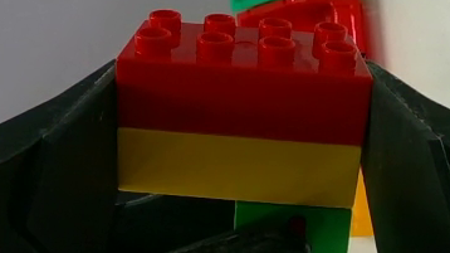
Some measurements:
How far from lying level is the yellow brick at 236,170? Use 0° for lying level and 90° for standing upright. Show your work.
Ends: right 359,180; left 114,158
Axis, left to right (right, down, forward): (0.99, 0.08, -0.09)
Up: (-0.91, 0.13, -0.39)
Result: 59°
